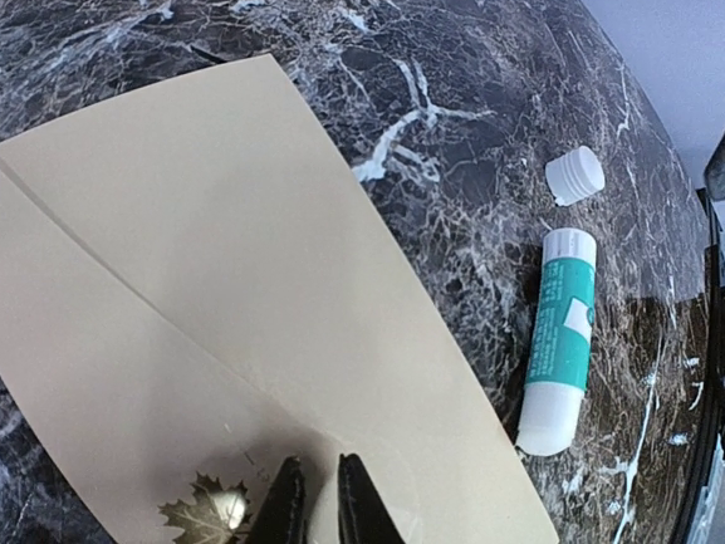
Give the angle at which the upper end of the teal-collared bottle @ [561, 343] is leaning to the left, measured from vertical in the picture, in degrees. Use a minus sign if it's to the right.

-6

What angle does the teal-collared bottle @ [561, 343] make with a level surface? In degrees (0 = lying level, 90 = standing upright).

1°

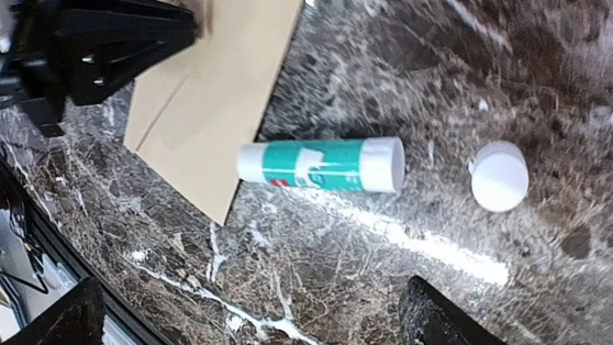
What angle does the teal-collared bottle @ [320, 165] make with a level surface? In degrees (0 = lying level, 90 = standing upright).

0°

